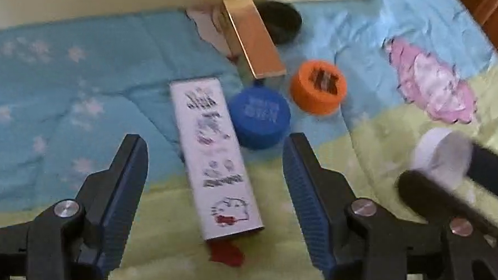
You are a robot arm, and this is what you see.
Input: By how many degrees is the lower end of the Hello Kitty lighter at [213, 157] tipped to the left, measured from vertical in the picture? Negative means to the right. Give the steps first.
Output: Ends: lower [231, 236]; upper [196, 77]
Result: -12
